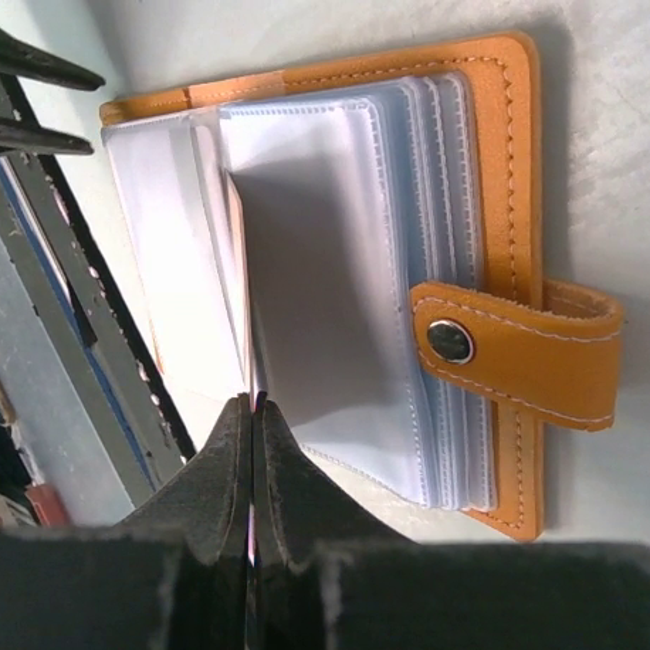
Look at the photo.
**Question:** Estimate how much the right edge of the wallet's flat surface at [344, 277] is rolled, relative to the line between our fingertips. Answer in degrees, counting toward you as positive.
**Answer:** 49

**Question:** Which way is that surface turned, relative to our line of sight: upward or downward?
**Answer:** Down

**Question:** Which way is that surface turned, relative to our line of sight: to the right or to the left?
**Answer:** Left

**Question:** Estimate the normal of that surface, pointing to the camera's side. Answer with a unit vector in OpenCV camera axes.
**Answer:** x=-0.69, y=0.43, z=-0.58

